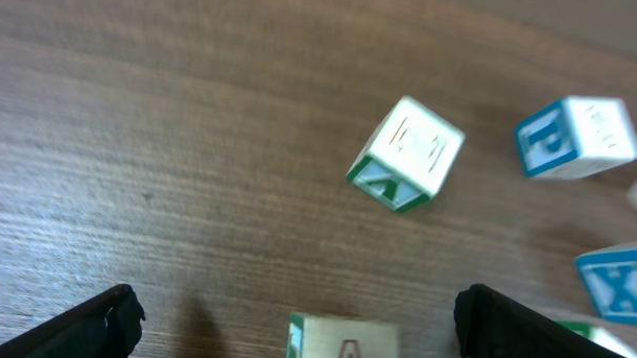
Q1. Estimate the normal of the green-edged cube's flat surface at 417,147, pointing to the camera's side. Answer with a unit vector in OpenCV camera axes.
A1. x=0.15, y=-0.28, z=-0.95

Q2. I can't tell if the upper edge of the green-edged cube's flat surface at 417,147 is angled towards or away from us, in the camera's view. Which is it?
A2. Away.

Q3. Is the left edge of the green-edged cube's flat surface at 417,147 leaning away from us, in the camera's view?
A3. No.

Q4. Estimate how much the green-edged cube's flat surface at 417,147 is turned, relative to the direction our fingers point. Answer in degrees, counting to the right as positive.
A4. 8

